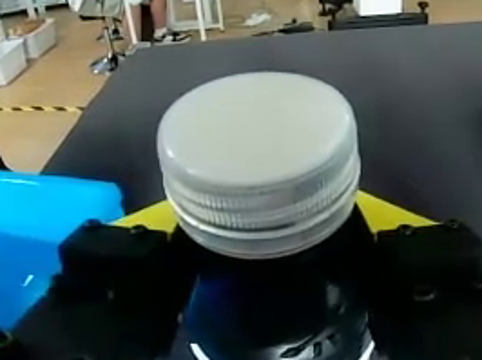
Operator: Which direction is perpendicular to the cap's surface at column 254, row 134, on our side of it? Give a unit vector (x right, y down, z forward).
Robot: (-0.12, -0.61, -0.79)
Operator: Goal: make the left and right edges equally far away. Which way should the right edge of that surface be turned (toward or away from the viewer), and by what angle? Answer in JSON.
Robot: {"turn": "away", "degrees": 7}
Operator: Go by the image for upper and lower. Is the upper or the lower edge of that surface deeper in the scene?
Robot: upper
